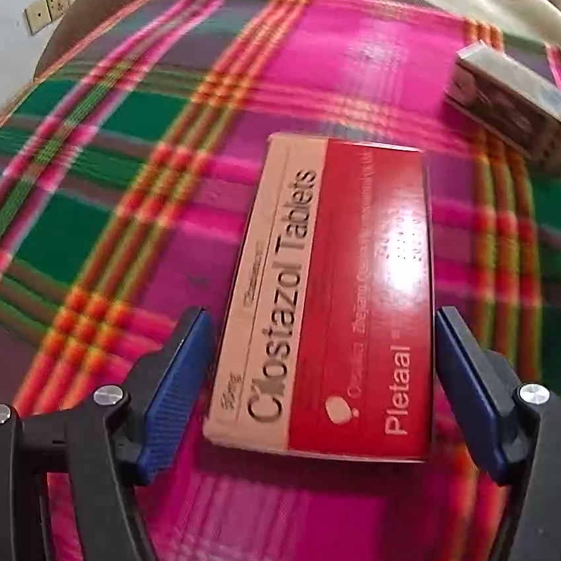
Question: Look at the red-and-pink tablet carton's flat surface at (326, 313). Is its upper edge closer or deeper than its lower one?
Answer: deeper

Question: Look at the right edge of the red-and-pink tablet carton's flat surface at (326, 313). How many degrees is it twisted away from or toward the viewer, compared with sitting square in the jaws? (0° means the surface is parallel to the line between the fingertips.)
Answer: away by 1 degree

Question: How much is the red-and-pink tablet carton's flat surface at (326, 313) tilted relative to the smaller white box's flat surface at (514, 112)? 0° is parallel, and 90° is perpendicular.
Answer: 87 degrees

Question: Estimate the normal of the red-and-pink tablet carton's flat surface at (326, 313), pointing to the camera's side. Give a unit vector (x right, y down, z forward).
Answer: x=-0.05, y=-0.47, z=-0.88

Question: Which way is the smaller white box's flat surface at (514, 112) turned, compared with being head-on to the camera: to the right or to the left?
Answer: left

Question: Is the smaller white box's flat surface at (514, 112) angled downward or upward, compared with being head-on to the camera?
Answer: down

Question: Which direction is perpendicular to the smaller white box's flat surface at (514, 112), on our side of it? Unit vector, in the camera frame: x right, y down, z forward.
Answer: x=-0.71, y=0.61, z=-0.35

